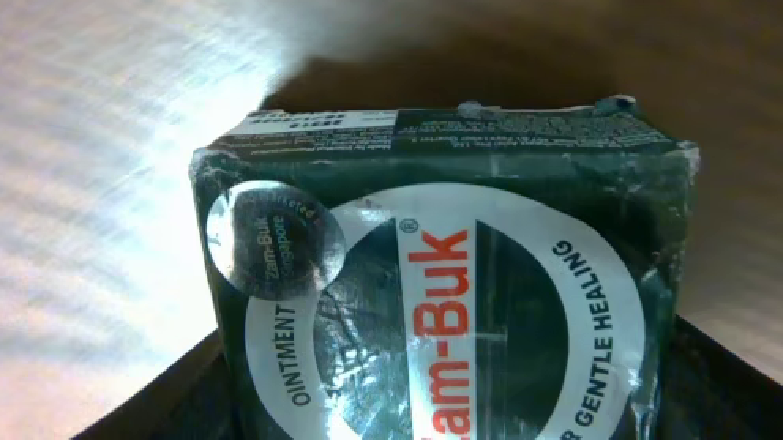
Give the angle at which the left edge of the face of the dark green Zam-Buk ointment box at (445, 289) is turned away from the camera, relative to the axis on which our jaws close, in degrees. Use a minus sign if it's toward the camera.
2

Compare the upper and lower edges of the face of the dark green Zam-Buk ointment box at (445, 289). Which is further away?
Lower.

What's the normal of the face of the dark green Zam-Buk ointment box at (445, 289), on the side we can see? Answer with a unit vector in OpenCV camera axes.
[-0.11, 0.40, -0.91]

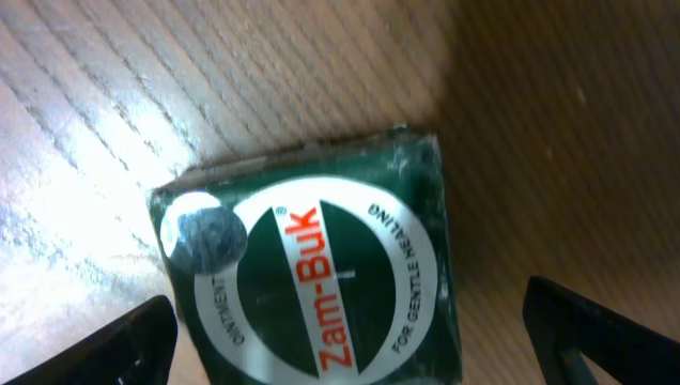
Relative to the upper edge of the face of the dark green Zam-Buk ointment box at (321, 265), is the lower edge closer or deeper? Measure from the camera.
Deeper.

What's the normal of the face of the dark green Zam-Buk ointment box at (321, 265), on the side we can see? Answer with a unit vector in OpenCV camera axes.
[0.09, 0.24, -0.97]

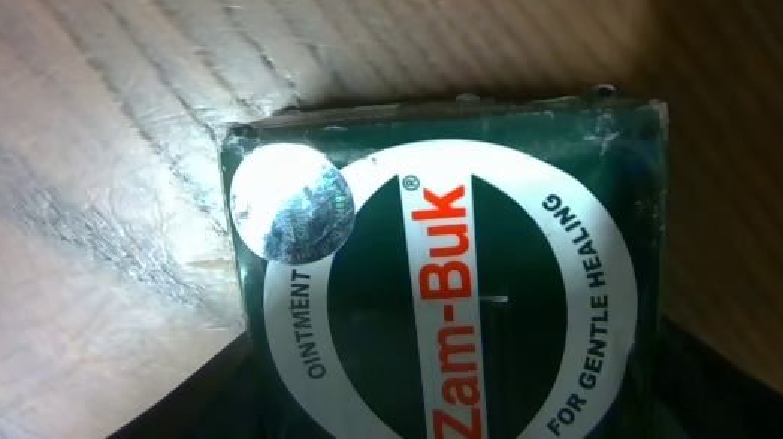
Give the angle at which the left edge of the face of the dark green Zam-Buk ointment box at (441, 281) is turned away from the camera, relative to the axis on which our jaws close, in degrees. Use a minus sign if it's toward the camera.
0

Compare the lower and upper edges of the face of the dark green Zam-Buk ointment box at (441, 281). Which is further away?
Lower.

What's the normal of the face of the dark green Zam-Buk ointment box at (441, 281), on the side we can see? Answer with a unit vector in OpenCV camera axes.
[-0.10, 0.28, -0.95]

